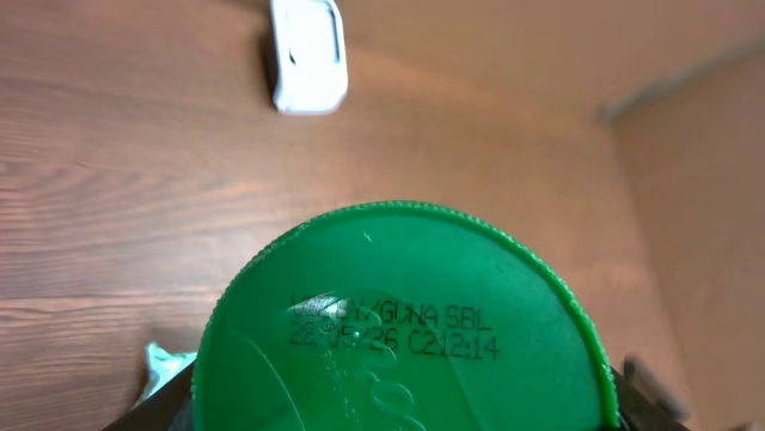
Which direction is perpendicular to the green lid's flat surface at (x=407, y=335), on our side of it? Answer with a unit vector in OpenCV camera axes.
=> (-0.01, -0.21, -0.98)
